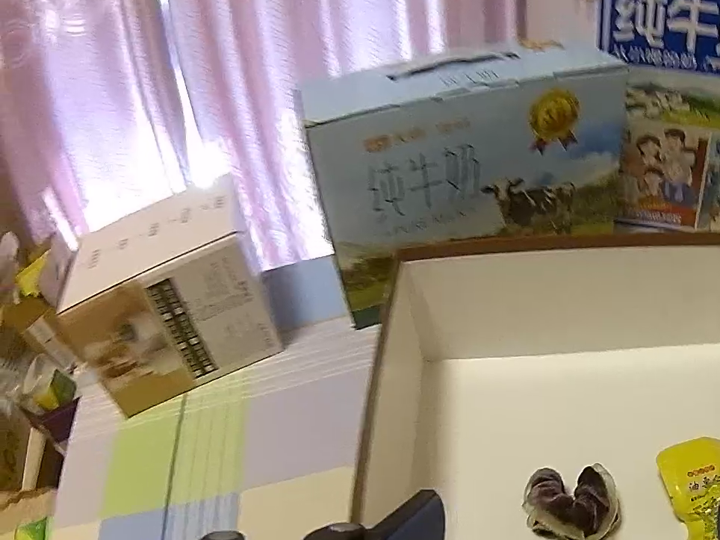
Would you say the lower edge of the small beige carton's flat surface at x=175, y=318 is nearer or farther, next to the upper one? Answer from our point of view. farther
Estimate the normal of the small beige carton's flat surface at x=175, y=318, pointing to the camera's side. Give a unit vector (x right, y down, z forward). x=0.26, y=0.51, z=-0.82
